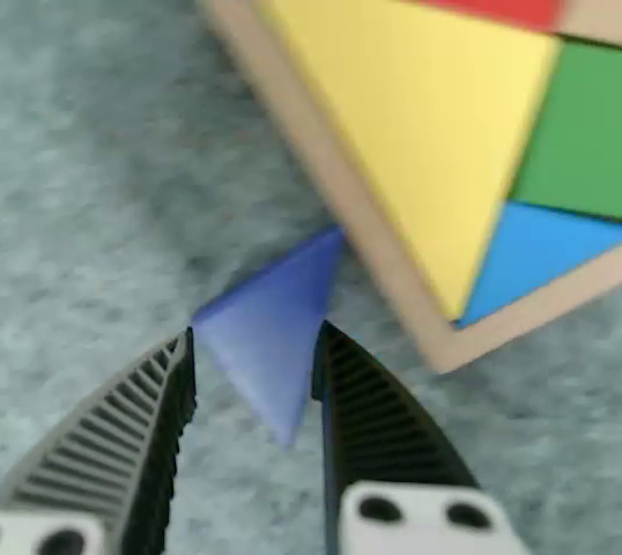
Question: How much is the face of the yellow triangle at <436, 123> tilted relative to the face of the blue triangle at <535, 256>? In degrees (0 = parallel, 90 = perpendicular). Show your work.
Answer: Normal (right, down, forward): [-0.02, 0.33, -0.94]
Other normal: [0.05, 0.35, -0.94]
Result: 4°

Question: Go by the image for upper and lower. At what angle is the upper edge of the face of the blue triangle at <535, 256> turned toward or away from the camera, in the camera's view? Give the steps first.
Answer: Normal (right, down, forward): [0.05, 0.35, -0.94]
Result: 20° toward the camera

